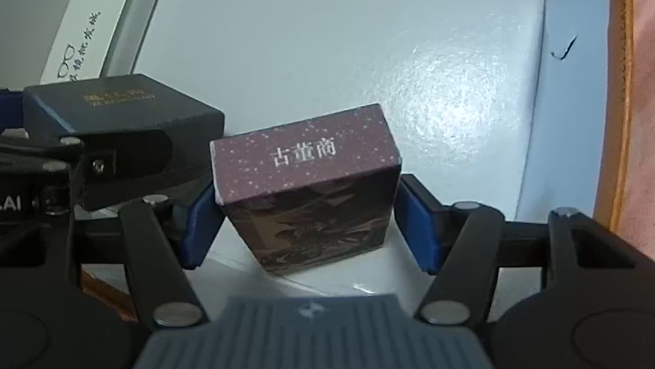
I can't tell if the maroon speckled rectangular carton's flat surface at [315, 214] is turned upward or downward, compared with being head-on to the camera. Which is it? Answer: downward
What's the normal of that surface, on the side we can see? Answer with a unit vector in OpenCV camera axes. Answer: x=0.23, y=0.86, z=-0.45
